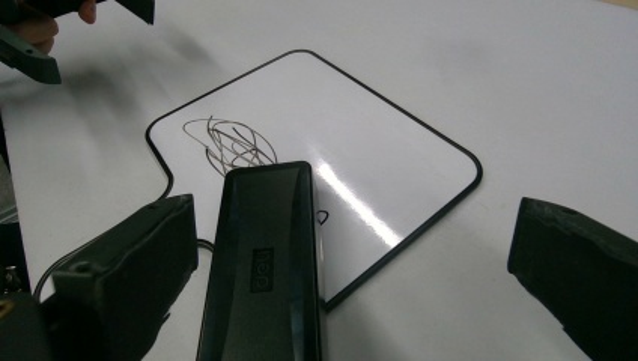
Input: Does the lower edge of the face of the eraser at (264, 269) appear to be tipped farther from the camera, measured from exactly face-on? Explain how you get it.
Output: Normal (right, down, forward): [-0.12, -0.61, -0.78]
Result: no
